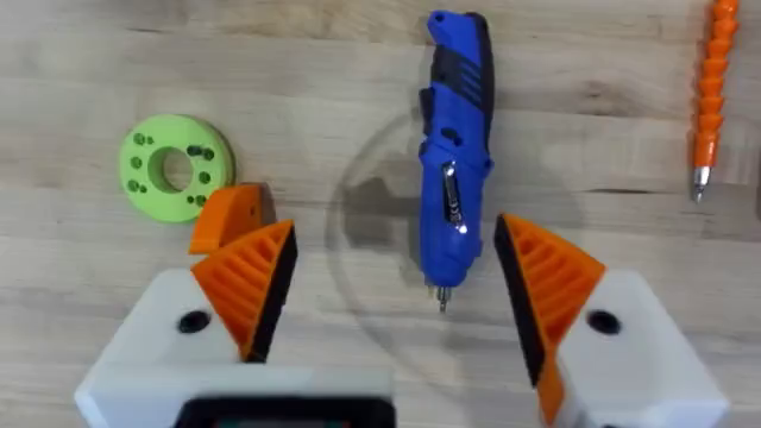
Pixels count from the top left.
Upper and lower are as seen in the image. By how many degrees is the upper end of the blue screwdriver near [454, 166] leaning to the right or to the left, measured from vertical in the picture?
right by 4 deg

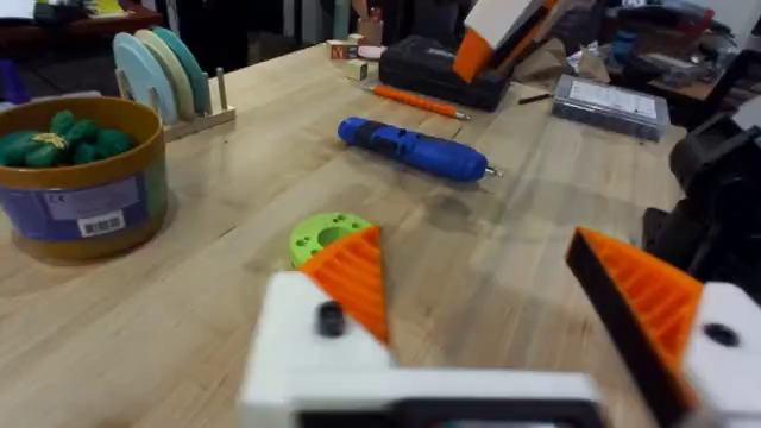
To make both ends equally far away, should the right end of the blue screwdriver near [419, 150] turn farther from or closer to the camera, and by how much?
turn it farther from the camera by 17 deg

